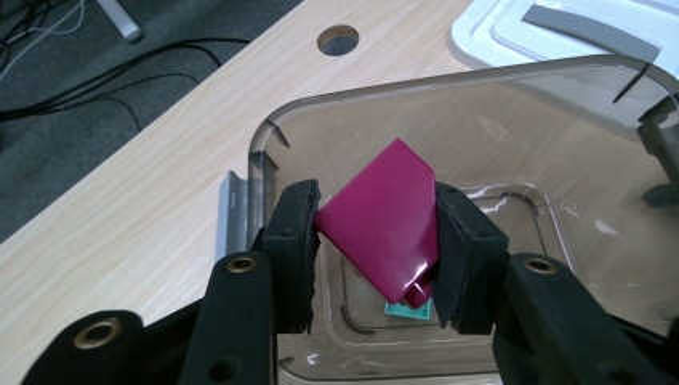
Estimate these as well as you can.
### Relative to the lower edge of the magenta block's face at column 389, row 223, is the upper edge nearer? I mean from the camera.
No.

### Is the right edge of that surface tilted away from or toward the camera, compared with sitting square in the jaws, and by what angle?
Toward by 4 deg.

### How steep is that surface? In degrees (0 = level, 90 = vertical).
6 deg.

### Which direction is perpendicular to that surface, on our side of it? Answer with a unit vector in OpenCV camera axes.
x=-0.07, y=-0.32, z=-0.94

